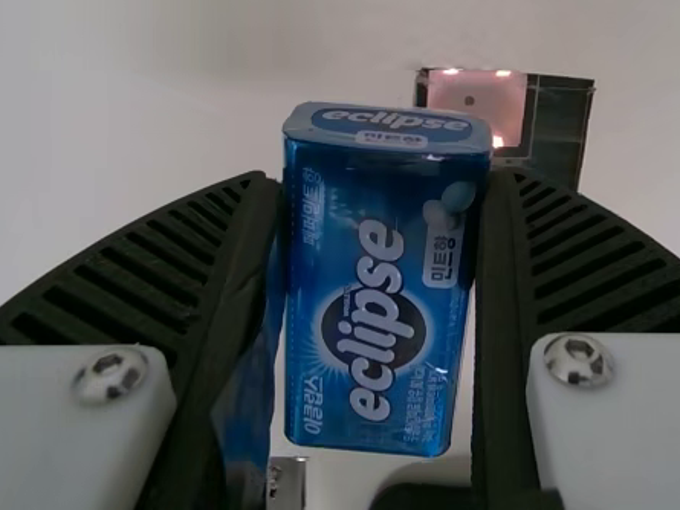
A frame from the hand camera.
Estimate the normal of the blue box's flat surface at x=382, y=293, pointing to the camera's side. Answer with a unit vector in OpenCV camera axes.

(-0.16, 0.45, -0.88)

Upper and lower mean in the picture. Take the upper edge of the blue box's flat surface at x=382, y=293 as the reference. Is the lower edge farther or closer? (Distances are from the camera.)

farther

